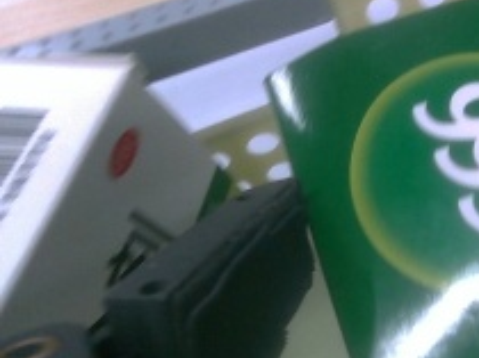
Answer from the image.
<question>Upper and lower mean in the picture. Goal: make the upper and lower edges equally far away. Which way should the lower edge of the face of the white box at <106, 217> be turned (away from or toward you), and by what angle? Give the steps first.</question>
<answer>Normal (right, down, forward): [0.87, 0.02, -0.50]
Result: turn it toward me by 4°</answer>
